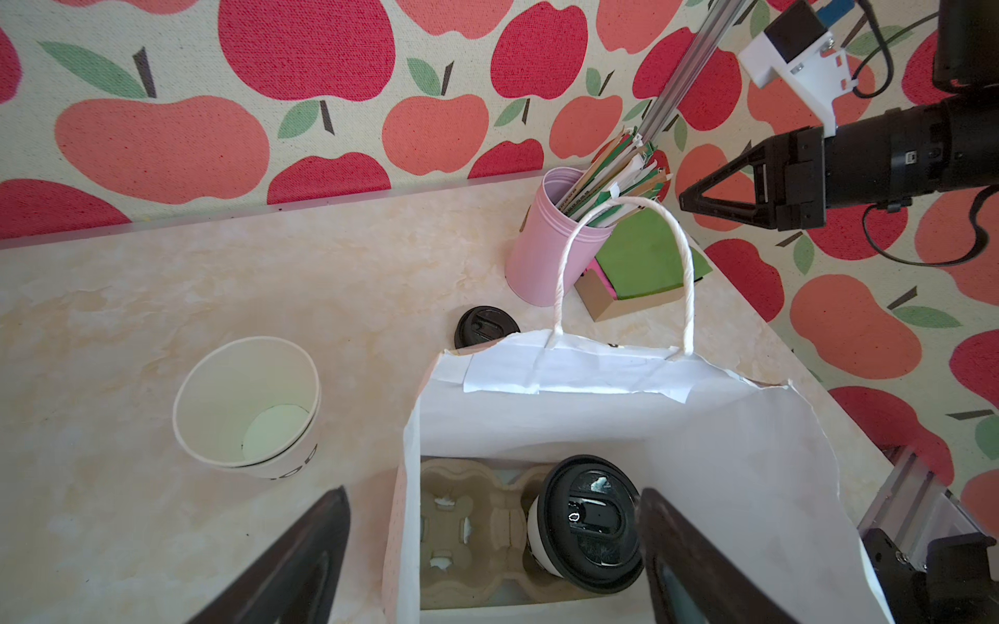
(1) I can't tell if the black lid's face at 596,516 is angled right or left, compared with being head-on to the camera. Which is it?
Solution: Right
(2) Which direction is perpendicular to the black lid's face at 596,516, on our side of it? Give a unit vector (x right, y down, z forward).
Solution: (0.19, -0.54, -0.82)
